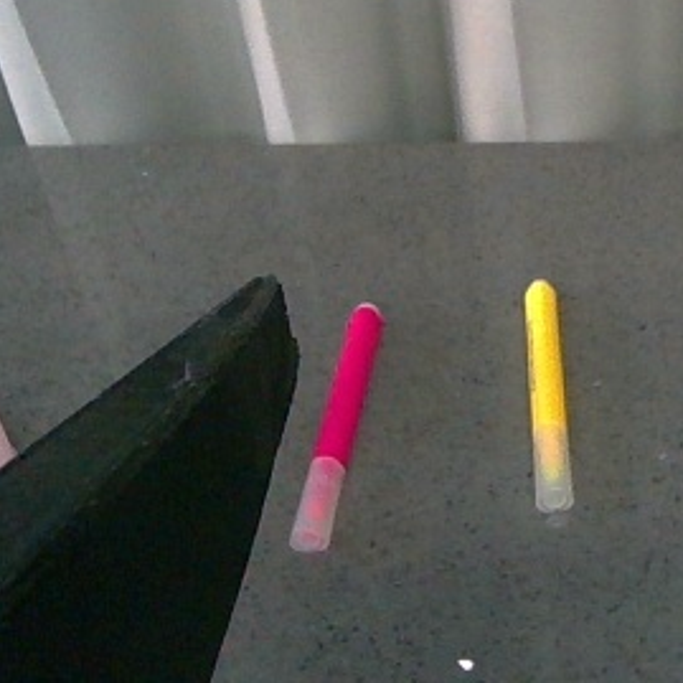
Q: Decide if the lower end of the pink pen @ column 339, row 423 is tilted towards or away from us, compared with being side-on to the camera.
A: towards
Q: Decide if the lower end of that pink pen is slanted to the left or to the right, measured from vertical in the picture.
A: left
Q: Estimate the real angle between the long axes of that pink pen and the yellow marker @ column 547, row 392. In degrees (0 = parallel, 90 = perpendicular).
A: 5 degrees
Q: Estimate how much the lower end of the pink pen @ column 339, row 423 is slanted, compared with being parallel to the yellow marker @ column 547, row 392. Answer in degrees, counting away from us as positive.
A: 1
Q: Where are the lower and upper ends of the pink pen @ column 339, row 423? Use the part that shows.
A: column 305, row 552 and column 371, row 303
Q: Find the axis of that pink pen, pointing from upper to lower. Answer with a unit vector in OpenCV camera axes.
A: x=-0.19, y=0.71, z=-0.67
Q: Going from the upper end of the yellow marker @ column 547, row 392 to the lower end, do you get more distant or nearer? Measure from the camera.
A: nearer
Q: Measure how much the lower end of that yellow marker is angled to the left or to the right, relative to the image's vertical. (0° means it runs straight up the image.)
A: 4 degrees right
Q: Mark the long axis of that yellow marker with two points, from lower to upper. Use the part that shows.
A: column 555, row 511 and column 540, row 280
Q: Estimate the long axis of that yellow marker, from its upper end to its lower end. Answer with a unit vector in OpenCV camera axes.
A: x=-0.10, y=0.72, z=-0.68
